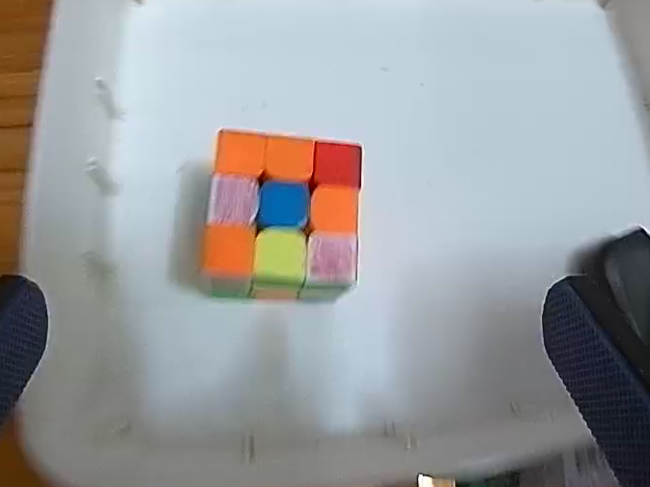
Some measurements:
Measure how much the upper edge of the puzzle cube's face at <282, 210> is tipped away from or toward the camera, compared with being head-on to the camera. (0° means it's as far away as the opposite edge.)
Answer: 17° away from the camera
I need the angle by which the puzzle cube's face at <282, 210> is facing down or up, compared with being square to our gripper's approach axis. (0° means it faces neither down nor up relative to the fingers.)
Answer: 42° up
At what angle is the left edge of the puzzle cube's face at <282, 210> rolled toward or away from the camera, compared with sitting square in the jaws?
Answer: 5° toward the camera
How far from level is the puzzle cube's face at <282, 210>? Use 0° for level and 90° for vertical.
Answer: 1°
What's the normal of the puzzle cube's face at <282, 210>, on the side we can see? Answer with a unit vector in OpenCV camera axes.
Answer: (0.15, -0.23, -0.96)
